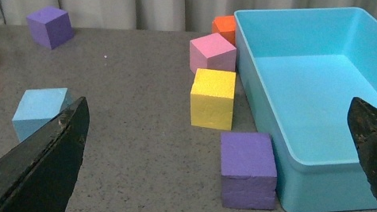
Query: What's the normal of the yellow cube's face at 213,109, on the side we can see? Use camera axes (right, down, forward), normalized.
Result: x=-0.19, y=0.67, z=-0.71
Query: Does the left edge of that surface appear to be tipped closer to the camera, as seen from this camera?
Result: No
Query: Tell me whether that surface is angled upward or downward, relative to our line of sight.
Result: Downward
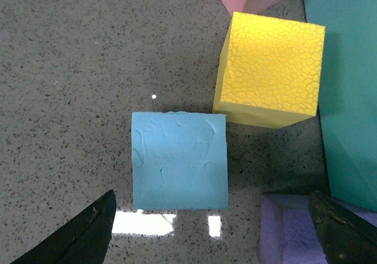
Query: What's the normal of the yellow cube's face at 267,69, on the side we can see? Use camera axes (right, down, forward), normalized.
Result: x=0.00, y=-0.11, z=-0.99
